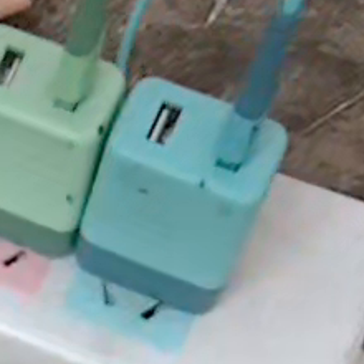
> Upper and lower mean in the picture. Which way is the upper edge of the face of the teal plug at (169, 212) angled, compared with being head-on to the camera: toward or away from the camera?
toward
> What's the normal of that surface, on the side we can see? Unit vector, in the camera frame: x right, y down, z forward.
(-0.29, 0.65, -0.70)
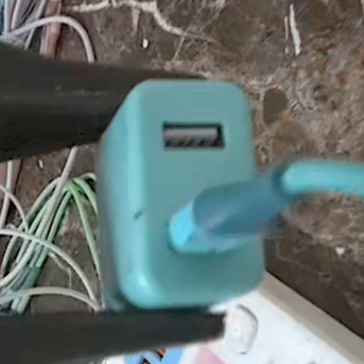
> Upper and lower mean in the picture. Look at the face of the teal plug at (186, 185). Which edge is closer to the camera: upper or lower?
lower
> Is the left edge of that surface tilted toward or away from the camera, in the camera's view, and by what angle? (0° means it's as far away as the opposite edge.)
13° toward
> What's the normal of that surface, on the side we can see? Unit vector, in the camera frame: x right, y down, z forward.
(0.21, -0.21, -0.95)
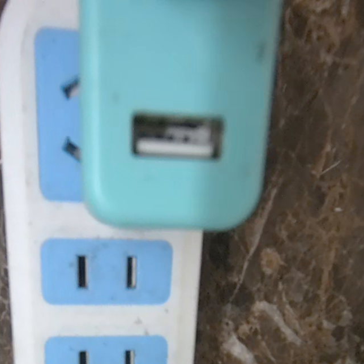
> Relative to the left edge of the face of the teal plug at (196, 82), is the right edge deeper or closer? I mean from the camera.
deeper
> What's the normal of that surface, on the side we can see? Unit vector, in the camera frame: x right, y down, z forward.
(0.21, 0.02, -0.98)
